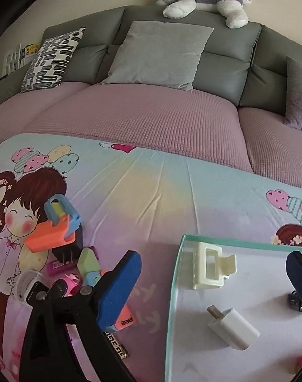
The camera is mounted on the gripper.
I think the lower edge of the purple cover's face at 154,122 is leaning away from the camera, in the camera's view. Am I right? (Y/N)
N
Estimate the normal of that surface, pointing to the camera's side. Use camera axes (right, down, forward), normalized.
[0.02, -0.62, -0.78]
